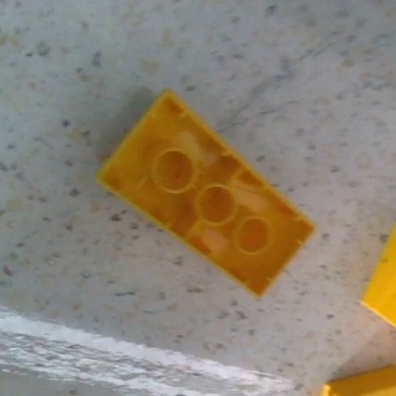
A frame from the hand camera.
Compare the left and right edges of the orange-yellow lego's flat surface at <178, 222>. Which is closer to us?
left
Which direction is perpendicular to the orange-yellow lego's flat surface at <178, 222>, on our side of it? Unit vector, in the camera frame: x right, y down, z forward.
x=0.30, y=0.07, z=-0.95
